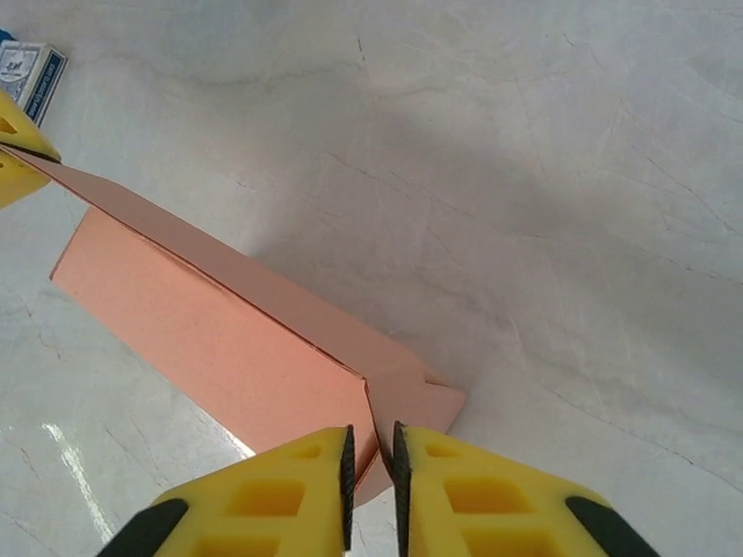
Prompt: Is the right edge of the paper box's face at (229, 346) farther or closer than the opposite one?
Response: Closer

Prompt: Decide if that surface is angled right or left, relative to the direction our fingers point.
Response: Left

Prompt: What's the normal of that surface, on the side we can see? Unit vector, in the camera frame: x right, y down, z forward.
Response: [-0.44, -0.05, -0.89]

